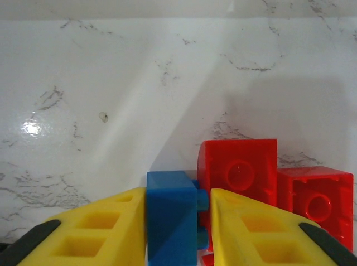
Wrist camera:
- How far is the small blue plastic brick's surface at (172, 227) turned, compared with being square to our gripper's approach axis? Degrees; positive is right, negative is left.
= 10
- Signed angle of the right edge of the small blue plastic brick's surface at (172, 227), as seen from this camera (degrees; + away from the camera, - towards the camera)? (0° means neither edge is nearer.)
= 7
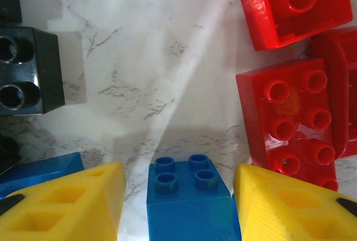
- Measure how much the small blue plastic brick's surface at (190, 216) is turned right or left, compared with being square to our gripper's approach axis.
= 6 deg right.
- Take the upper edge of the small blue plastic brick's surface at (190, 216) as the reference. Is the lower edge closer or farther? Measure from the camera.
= Farther.
